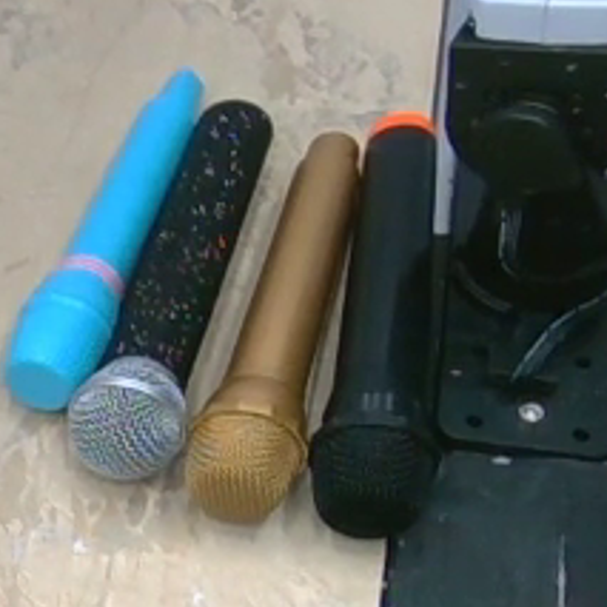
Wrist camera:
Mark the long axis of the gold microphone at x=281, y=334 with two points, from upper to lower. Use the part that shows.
x=343, y=134 and x=224, y=519
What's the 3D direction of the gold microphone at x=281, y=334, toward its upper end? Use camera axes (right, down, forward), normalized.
(0.16, -0.64, 0.75)
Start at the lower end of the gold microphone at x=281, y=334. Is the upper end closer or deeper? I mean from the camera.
Deeper.
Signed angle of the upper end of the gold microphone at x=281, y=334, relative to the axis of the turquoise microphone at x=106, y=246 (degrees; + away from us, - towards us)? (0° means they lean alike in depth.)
1
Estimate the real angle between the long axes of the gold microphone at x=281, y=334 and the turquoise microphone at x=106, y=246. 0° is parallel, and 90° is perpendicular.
2°.
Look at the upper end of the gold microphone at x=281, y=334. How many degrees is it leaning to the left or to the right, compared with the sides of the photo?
17° to the right.
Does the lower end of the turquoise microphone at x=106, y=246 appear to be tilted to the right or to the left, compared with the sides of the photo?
To the left.
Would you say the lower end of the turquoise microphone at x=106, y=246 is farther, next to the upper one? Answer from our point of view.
No.
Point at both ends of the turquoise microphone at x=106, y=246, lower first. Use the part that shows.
x=30, y=407 and x=188, y=71
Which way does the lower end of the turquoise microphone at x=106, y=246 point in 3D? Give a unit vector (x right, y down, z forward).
(-0.18, 0.65, -0.74)
